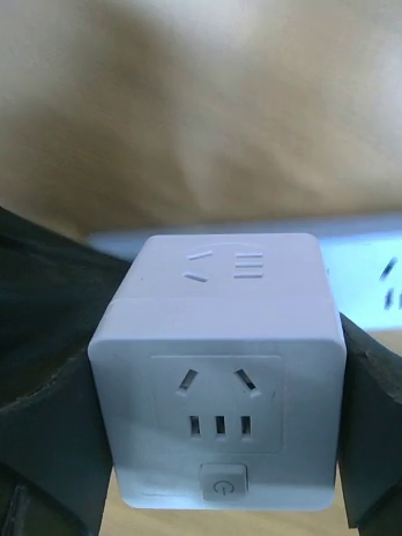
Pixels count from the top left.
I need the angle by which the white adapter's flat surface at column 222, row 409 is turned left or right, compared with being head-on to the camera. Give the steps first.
Normal (right, down, forward): [-0.12, 0.42, -0.90]
Result: 6° left.
